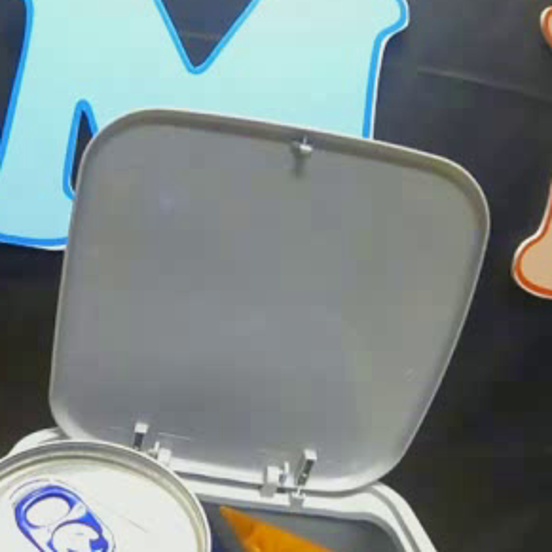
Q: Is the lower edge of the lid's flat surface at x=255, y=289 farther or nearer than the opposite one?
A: Farther.
